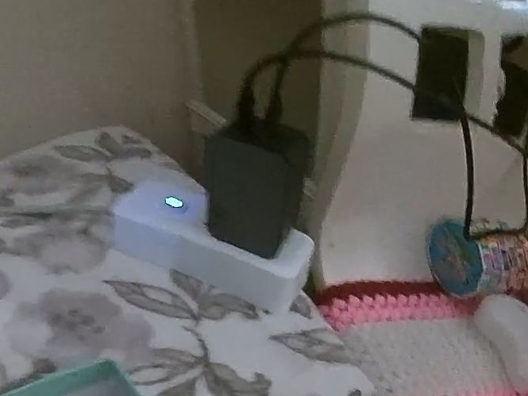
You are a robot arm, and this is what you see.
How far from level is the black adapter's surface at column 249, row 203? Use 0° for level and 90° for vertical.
88 deg
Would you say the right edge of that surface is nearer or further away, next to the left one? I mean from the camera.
nearer
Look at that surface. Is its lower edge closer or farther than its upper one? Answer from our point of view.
farther
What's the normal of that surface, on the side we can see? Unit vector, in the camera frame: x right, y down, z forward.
(-0.30, 0.47, -0.83)
